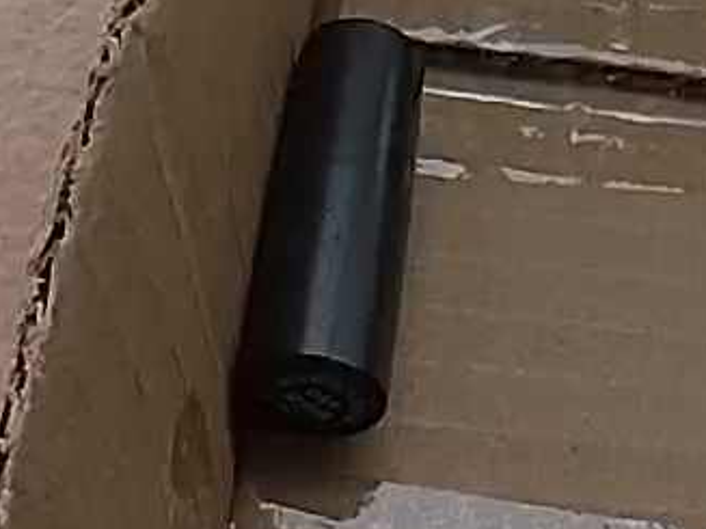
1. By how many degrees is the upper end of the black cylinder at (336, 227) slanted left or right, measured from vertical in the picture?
right by 9 deg
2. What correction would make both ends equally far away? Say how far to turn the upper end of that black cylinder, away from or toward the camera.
turn it toward the camera by 39 deg
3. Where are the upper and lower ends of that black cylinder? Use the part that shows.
(371, 19) and (303, 435)
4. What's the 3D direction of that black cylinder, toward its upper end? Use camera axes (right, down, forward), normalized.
(0.12, -0.79, 0.60)
